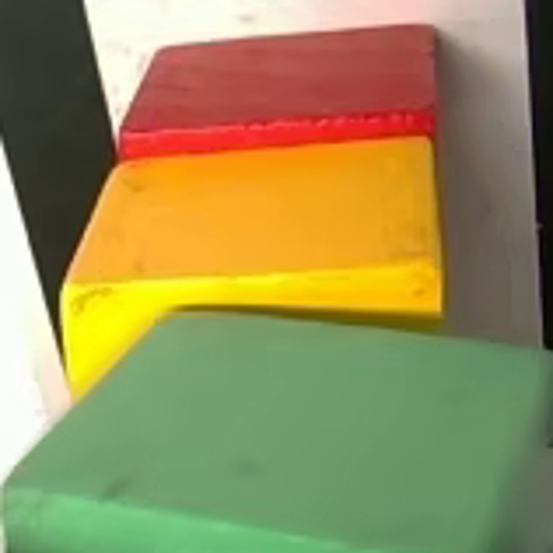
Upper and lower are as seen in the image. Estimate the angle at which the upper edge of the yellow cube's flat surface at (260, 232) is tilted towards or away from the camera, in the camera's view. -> 68 deg away
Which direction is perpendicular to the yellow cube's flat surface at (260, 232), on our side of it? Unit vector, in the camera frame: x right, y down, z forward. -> [-0.06, -0.91, -0.41]
